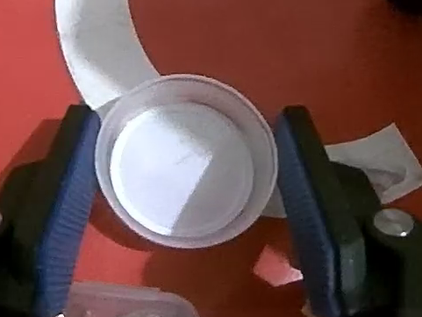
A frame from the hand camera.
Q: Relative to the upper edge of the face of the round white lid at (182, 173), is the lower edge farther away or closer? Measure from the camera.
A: closer
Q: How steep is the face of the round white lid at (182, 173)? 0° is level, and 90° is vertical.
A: 4°
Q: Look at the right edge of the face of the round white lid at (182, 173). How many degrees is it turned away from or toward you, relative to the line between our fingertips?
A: 2° away
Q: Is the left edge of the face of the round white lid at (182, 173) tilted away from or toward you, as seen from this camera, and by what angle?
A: 3° toward
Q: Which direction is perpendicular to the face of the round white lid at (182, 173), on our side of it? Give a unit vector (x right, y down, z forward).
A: (0.10, -0.26, -0.96)
